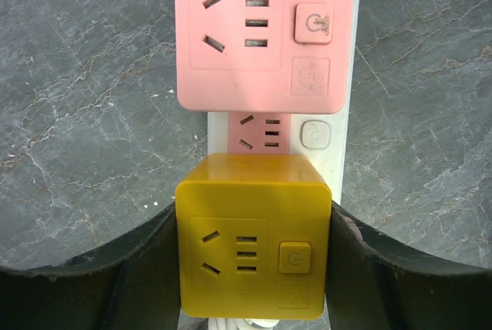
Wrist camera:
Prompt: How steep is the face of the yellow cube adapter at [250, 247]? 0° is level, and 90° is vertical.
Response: 2°

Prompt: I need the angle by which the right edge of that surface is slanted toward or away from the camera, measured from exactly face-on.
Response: Toward by 4°

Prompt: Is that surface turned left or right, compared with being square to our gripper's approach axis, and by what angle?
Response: Left by 3°

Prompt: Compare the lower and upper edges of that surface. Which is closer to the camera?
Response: Upper

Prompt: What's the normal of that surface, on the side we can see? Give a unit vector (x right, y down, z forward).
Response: (-0.07, 0.20, -0.98)

